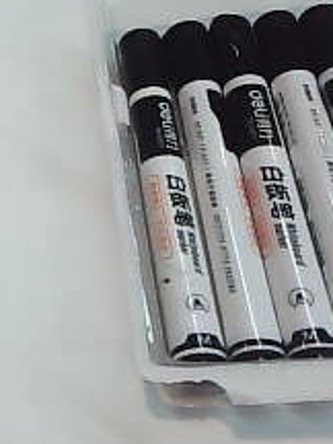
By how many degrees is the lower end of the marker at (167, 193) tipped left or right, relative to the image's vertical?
Right by 10°
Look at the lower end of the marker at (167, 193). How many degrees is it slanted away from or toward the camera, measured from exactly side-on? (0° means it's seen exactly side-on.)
Toward by 37°
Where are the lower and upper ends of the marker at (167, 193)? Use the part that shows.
(198, 362) and (138, 29)
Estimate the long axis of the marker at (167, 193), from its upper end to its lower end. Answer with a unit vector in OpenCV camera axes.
x=0.12, y=0.82, z=-0.56
